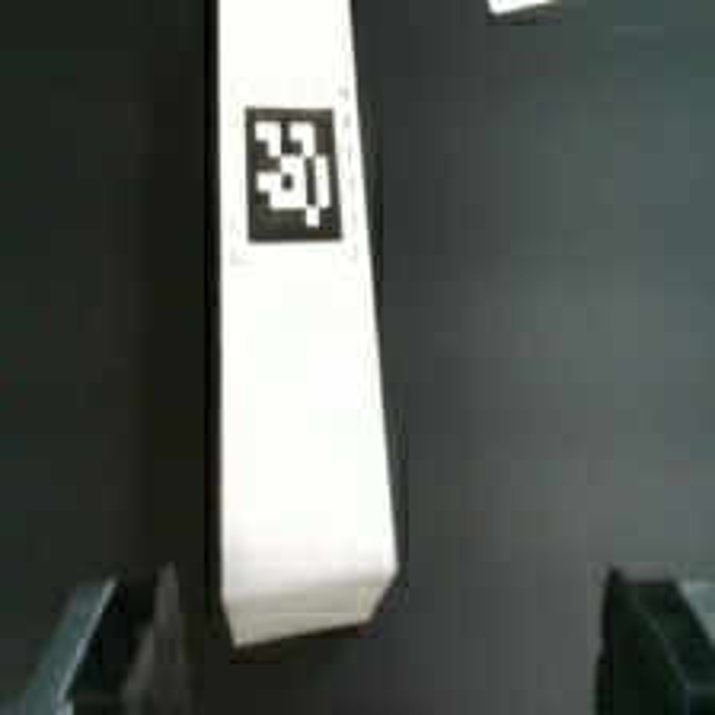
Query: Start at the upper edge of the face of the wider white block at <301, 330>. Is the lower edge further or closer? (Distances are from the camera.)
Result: closer
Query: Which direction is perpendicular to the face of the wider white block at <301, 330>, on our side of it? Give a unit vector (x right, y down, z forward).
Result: (0.13, -0.44, -0.89)
